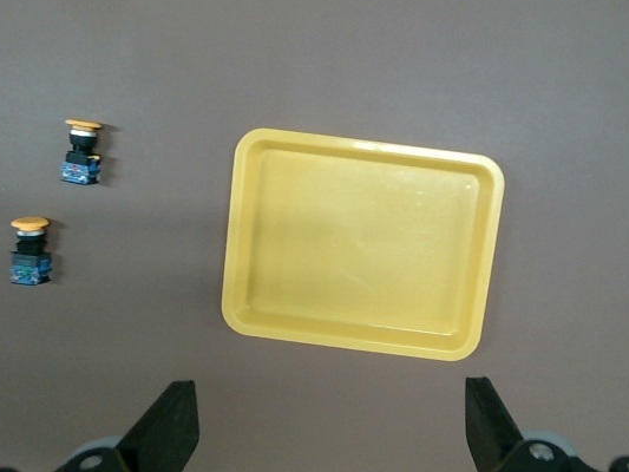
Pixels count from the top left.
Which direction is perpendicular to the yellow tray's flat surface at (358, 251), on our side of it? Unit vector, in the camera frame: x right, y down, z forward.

x=-0.14, y=0.14, z=-0.98

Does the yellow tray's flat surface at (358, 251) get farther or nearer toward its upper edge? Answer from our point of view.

nearer

